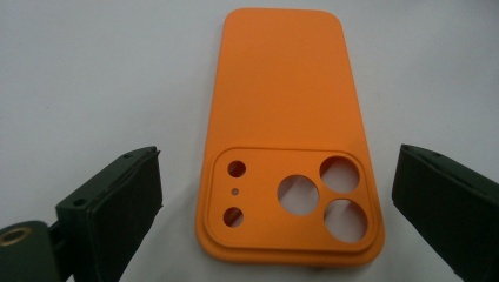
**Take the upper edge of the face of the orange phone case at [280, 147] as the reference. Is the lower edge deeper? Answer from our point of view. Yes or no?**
No.

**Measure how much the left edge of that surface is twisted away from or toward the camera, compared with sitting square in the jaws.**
1° toward the camera.

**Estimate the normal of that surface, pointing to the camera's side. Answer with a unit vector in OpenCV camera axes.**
[0.01, -0.51, -0.86]

